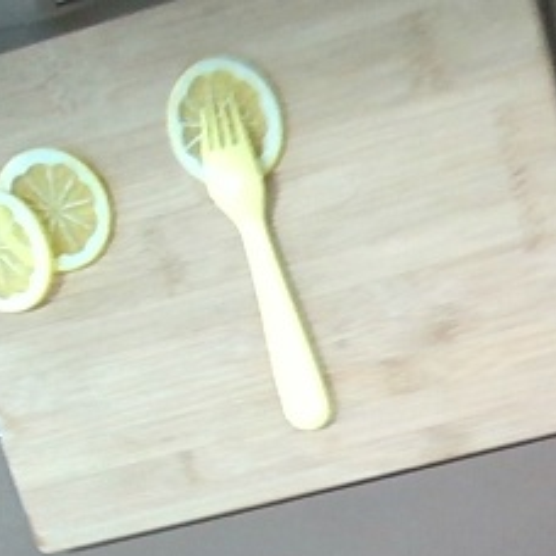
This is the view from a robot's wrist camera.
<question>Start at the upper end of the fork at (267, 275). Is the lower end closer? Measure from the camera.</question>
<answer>Yep</answer>
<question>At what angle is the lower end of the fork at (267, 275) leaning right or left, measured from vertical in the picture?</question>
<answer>Right by 17°</answer>
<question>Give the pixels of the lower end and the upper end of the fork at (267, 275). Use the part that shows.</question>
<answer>(314, 428) and (214, 103)</answer>
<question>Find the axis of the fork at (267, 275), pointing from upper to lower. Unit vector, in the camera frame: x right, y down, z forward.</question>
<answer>[0.24, 0.95, -0.20]</answer>
